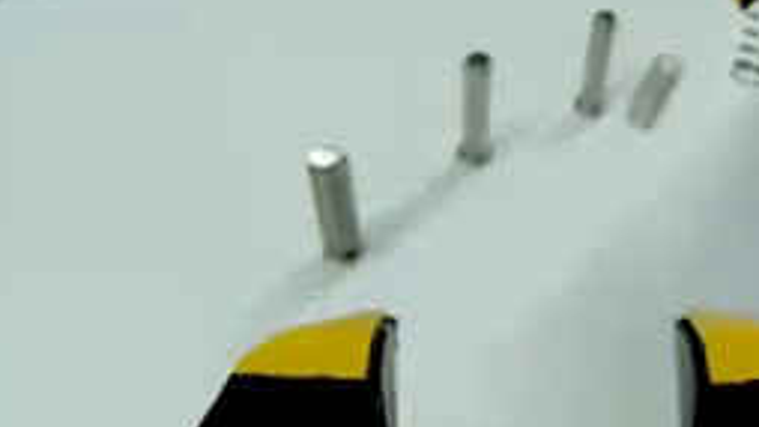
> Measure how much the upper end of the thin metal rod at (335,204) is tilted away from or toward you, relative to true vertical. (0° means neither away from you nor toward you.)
away by 1°
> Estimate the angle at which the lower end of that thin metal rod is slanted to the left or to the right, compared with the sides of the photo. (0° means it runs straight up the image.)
right by 10°
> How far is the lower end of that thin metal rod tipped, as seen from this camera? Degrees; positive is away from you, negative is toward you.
49
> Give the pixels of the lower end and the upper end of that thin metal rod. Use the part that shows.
(345,261) and (325,148)
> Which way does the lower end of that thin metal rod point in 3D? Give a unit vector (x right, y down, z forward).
x=0.06, y=0.65, z=0.76
